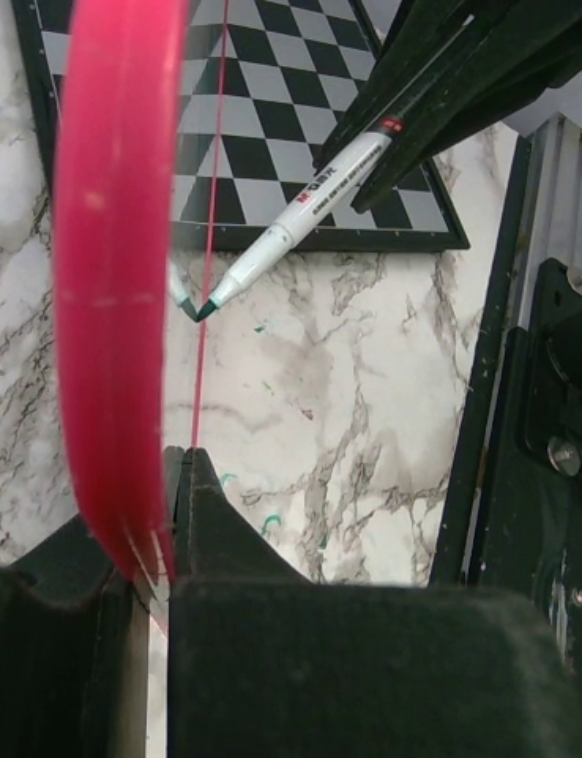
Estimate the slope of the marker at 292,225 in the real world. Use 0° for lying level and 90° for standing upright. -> 24°
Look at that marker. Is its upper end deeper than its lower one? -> yes
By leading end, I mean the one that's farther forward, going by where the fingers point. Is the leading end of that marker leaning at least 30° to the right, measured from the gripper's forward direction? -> yes
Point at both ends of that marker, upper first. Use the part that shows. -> 398,118 and 198,320
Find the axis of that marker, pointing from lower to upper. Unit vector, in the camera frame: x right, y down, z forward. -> (0.66, -0.71, 0.25)
